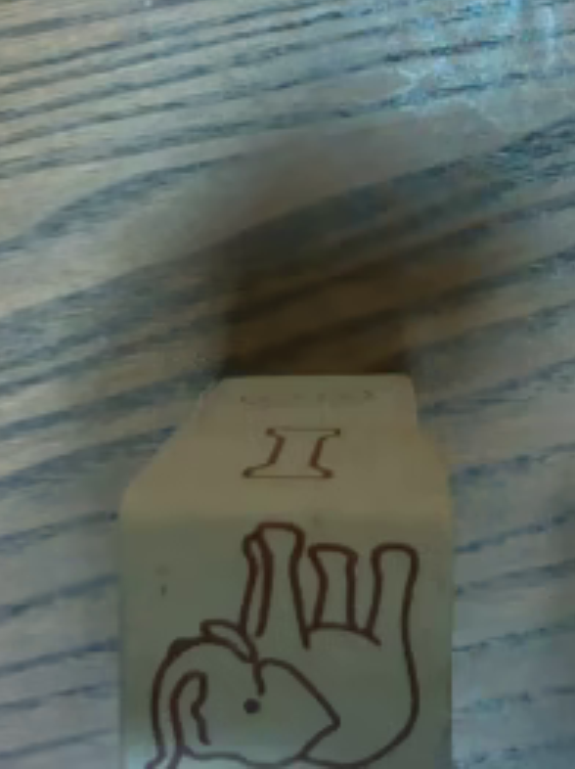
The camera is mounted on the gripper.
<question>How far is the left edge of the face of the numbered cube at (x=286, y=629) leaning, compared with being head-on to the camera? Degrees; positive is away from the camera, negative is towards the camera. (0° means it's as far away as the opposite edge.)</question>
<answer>4</answer>
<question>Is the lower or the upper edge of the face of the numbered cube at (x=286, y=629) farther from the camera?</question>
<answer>Lower</answer>
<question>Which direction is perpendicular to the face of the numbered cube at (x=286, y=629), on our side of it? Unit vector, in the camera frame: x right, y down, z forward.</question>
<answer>[-0.07, 0.15, -0.99]</answer>
